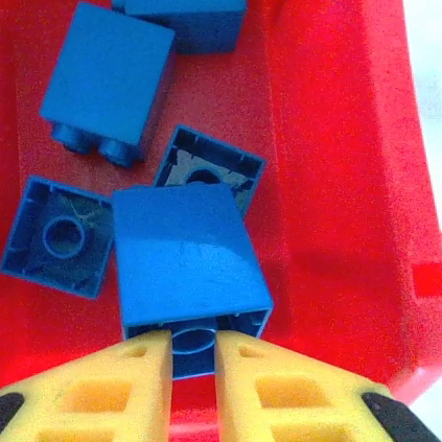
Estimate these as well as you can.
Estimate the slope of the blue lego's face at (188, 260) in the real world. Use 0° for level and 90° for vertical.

44°

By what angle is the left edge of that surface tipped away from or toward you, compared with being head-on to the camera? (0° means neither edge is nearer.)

0°

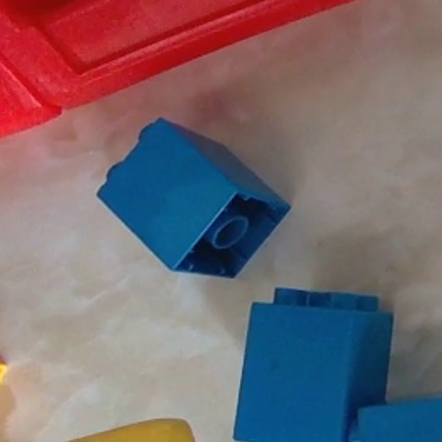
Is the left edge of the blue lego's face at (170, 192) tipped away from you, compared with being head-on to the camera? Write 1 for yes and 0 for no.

1

